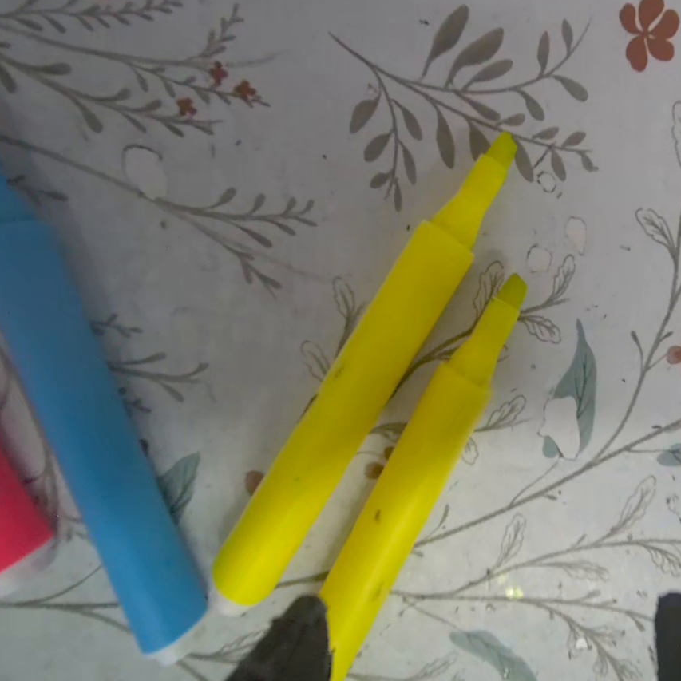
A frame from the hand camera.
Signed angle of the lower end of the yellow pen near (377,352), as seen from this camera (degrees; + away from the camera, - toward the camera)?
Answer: 11
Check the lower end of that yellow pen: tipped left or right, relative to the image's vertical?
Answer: Left.
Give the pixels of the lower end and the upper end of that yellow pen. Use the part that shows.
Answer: (222,607) and (508,135)
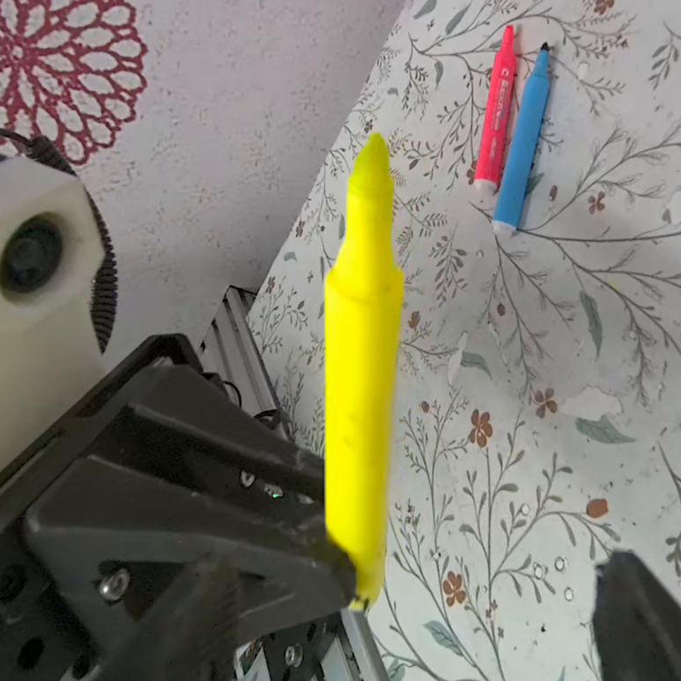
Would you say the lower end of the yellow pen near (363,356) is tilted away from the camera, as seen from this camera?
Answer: Yes.
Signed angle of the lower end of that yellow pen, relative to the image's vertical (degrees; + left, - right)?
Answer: 3
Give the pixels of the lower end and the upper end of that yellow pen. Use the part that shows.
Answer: (349,608) and (375,133)
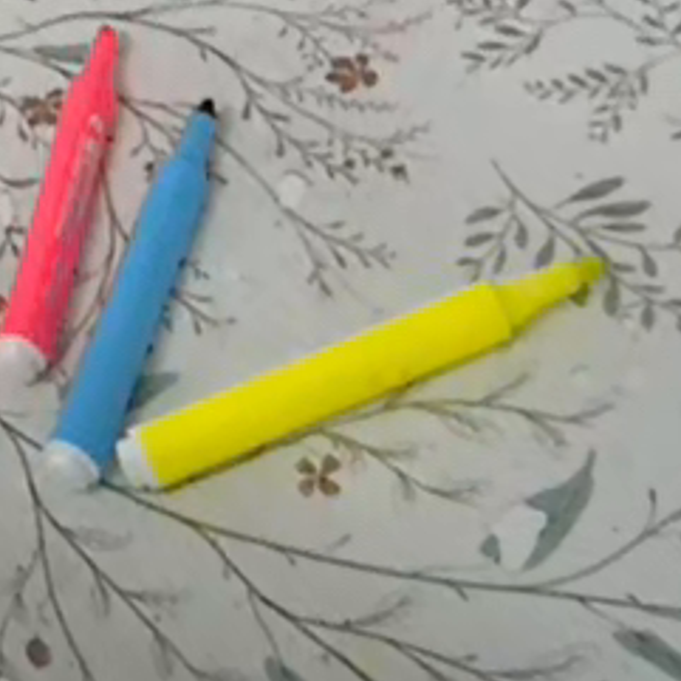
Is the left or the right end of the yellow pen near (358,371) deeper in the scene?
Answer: Right.
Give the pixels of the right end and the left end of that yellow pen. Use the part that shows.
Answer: (603,267) and (128,469)
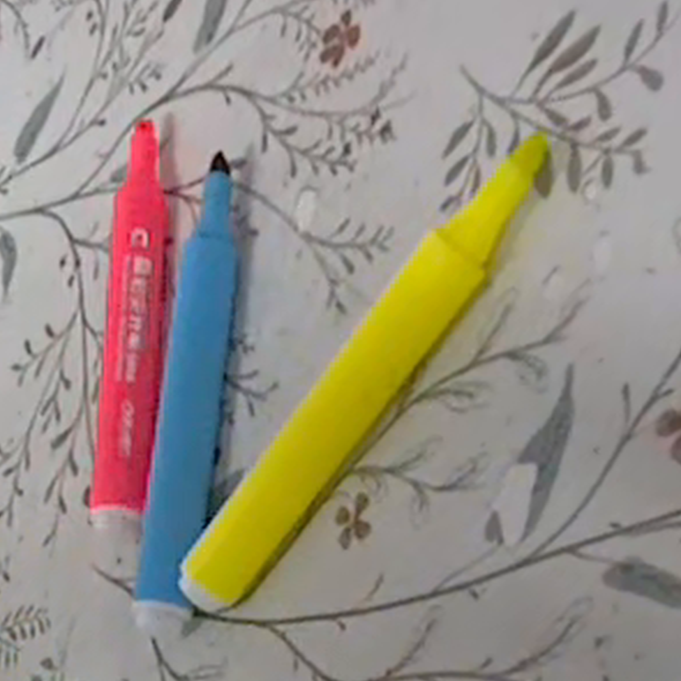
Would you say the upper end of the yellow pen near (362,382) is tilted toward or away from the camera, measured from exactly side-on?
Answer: Toward.
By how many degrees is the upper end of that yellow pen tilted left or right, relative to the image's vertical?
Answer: 37 deg right.
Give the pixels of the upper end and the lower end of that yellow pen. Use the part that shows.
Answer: (545,139) and (194,606)
